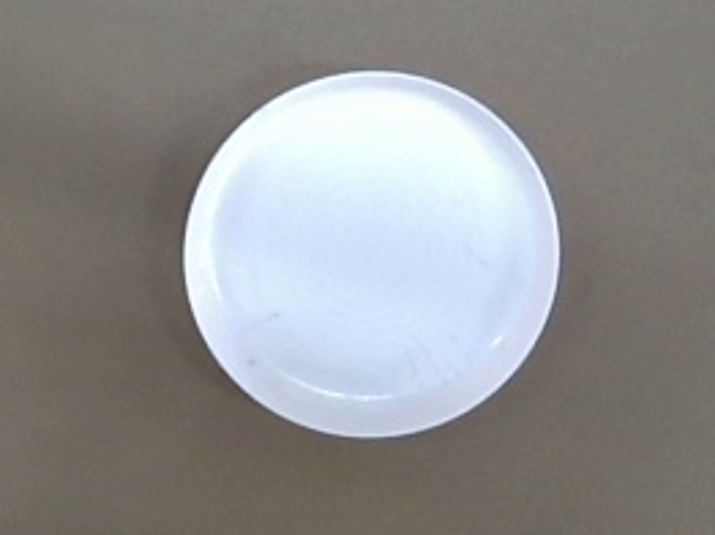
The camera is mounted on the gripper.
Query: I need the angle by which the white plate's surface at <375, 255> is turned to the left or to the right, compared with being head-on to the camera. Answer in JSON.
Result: {"direction": "right", "degrees": 5}
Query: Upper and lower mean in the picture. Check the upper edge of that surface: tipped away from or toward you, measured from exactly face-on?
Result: Toward.
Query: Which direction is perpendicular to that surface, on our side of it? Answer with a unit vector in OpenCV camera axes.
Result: (0.06, 0.24, -0.97)
